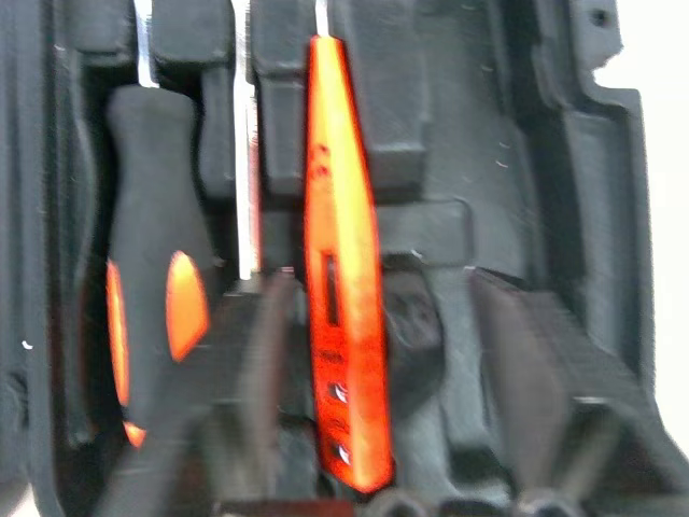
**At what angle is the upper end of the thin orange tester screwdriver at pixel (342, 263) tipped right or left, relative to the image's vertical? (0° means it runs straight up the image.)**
3° left

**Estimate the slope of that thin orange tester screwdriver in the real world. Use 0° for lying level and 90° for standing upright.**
2°

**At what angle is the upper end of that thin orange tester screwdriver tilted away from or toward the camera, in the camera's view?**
5° away from the camera

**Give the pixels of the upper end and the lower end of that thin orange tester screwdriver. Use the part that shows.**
(328, 34) and (355, 494)

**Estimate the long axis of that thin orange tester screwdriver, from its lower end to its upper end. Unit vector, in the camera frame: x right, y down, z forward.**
[-0.06, -1.00, 0.08]

